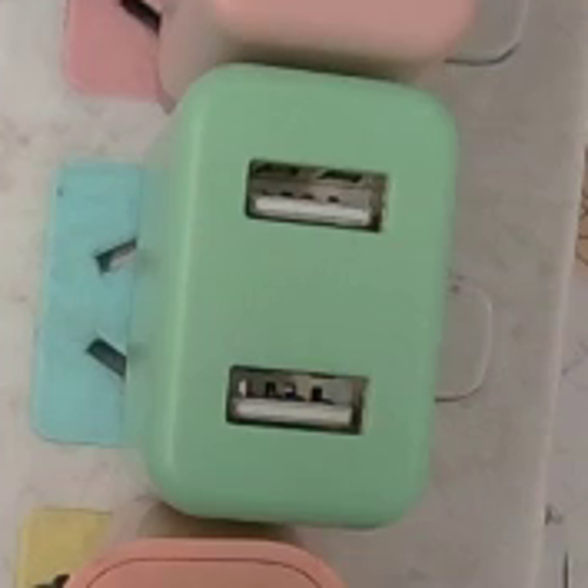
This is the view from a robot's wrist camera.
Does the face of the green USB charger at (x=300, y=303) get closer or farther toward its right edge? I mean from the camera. Farther.
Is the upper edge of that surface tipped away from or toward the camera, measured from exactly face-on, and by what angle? Away by 3 degrees.
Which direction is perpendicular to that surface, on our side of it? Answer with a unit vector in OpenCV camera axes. (0.15, -0.05, -0.99)
